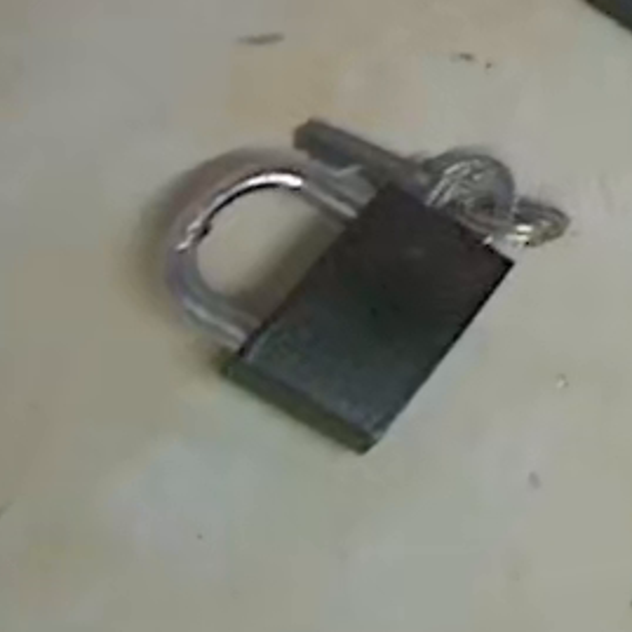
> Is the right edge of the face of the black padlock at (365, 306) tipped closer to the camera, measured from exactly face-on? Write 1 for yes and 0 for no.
0
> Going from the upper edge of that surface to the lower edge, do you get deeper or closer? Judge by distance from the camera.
closer
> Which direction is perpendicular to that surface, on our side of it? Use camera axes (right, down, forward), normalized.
[0.22, -0.24, -0.94]
